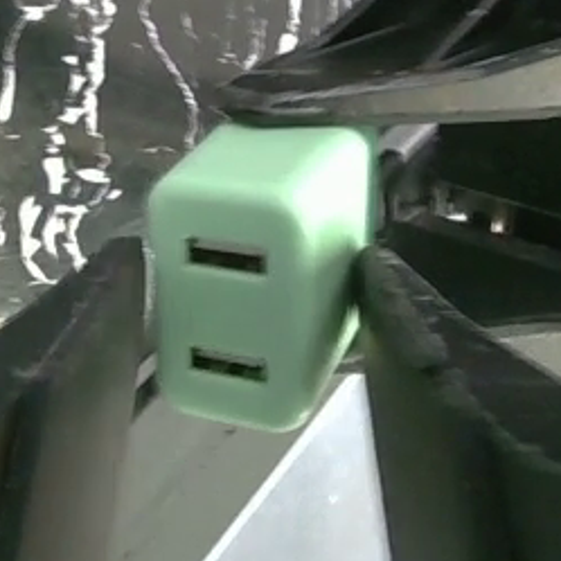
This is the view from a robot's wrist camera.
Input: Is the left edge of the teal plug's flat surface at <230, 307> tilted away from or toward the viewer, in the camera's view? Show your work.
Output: Normal (right, down, forward): x=-0.32, y=0.43, z=-0.84
Result: Away.
